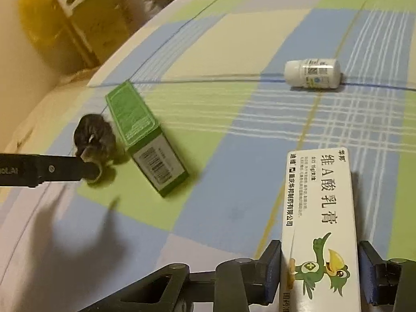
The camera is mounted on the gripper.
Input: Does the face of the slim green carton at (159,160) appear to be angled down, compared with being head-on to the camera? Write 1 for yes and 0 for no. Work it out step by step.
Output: Normal (right, down, forward): (0.40, 0.48, -0.78)
Result: 1
